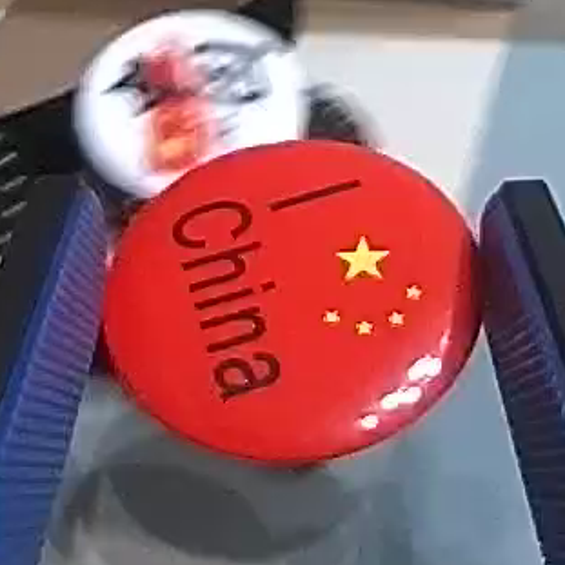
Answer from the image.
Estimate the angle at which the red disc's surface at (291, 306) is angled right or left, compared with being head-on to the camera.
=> left by 4 degrees
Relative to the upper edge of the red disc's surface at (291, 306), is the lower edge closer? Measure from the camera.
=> yes
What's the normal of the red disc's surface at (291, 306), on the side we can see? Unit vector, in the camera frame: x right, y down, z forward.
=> [-0.07, -0.53, -0.84]
